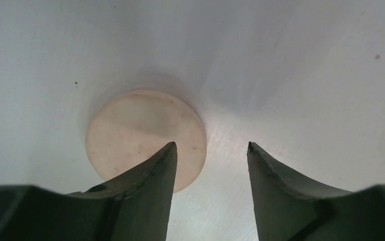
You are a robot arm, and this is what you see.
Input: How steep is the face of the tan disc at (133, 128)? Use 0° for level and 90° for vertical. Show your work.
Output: Normal (right, down, forward): x=-0.08, y=0.34, z=-0.94
Up: x=-0.04, y=0.41, z=-0.91
Result: 5 deg.
